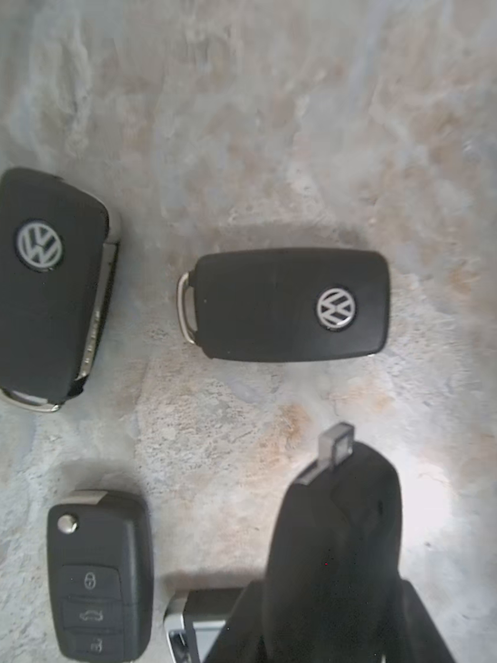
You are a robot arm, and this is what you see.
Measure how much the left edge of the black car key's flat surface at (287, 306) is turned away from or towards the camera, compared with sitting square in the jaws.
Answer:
0 deg
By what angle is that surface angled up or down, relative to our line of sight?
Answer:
down by 4 deg
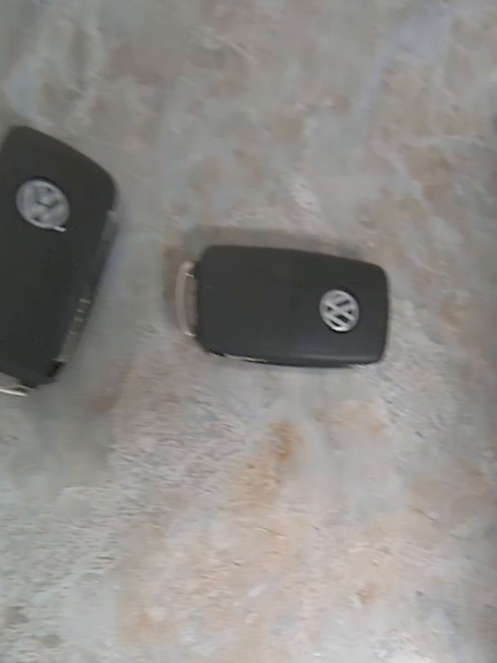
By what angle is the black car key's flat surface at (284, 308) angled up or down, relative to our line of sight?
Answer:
up by 12 deg
